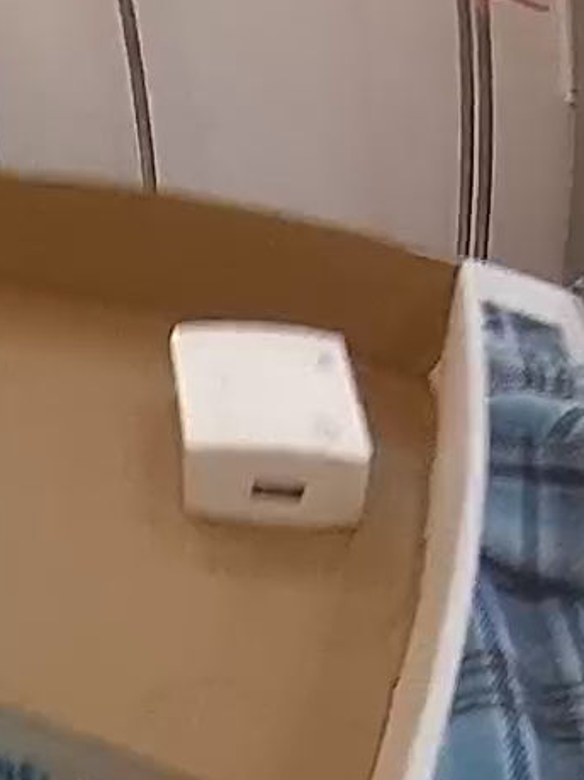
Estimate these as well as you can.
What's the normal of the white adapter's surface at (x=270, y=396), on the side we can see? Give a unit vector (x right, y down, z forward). x=0.08, y=-0.80, z=-0.60
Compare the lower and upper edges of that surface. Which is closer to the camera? The lower edge
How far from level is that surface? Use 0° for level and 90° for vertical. 5 degrees
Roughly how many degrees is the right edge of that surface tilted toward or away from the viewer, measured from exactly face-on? 7 degrees away from the viewer
